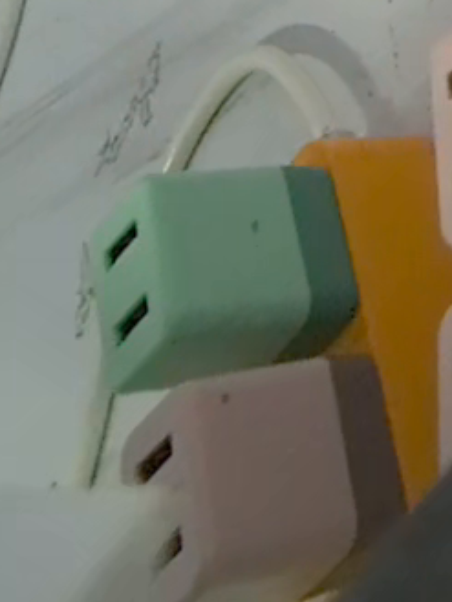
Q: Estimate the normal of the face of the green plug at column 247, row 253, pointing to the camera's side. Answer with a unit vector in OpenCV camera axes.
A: (0.43, -0.50, -0.75)
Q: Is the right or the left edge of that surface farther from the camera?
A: the right edge
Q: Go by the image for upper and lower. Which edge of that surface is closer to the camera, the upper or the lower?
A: the lower edge
